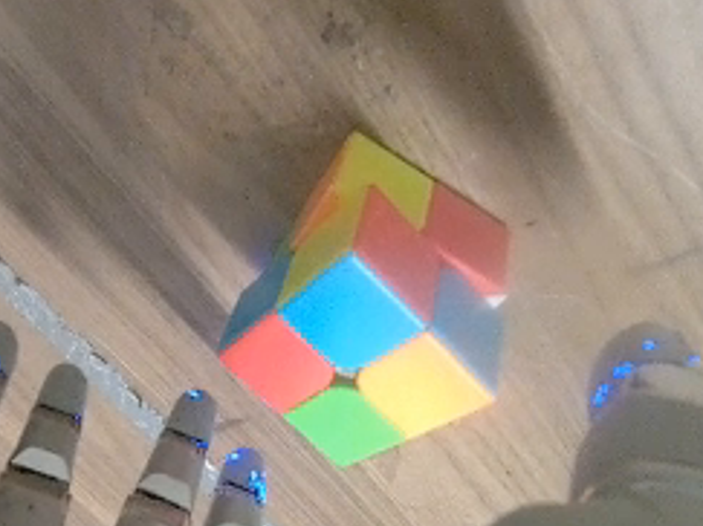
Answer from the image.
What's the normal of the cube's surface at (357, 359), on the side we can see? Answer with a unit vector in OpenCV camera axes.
[-0.16, 0.57, -0.80]

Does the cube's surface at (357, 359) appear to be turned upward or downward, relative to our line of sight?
Downward.

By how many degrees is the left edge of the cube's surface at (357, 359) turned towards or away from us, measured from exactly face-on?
Away from us by 13°.

